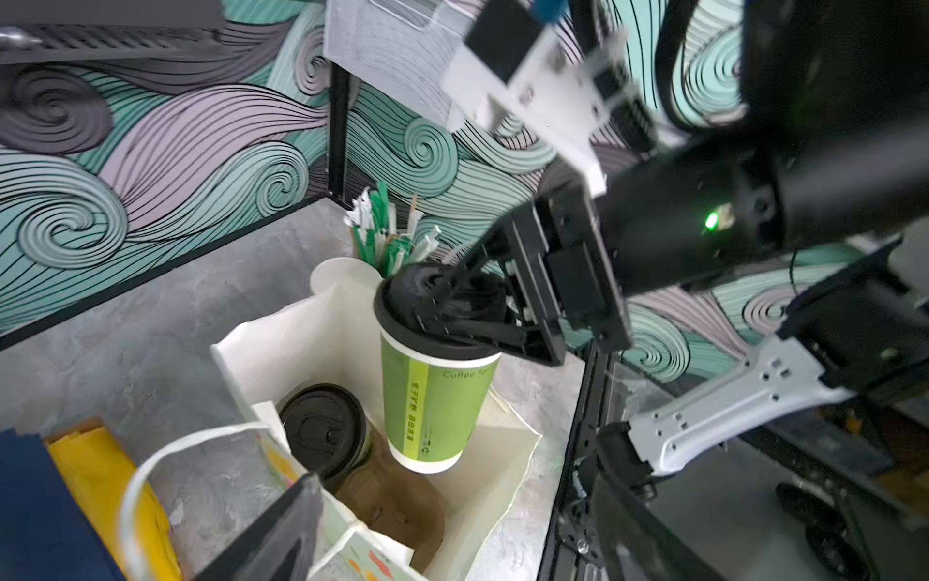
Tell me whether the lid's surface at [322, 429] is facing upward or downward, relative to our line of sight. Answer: Up.
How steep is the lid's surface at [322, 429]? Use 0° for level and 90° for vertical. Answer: 19°.
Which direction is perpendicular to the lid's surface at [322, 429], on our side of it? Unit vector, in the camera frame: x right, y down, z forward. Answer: x=0.14, y=-0.50, z=-0.86
